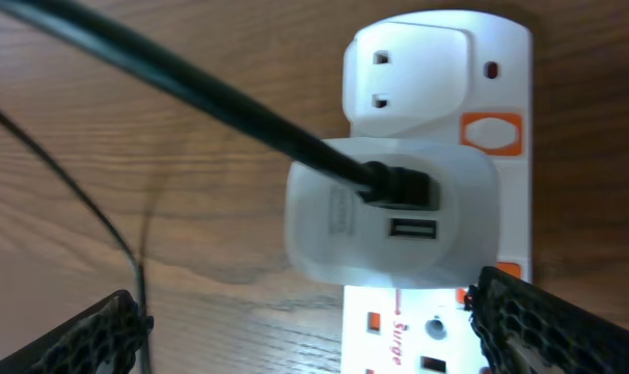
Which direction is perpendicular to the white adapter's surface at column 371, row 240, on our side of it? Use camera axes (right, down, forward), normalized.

(-0.39, -0.04, -0.92)

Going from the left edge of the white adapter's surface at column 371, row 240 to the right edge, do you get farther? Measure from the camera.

No

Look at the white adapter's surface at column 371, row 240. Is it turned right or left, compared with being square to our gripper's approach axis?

Left

